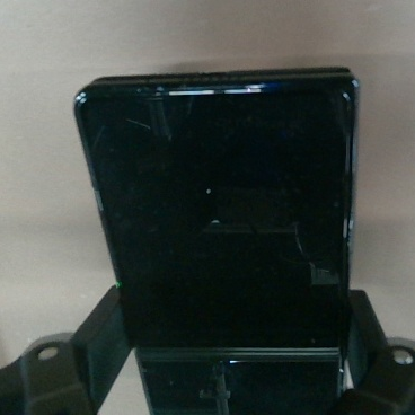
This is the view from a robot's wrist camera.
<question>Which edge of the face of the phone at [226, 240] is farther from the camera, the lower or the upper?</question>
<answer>lower</answer>
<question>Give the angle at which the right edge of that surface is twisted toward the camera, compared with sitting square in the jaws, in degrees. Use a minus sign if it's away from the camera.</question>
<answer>3</answer>
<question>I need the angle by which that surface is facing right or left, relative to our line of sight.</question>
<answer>left by 9°</answer>
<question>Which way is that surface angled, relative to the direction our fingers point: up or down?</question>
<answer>down</answer>
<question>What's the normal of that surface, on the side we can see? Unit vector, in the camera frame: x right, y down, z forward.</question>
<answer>[-0.17, 0.50, -0.85]</answer>
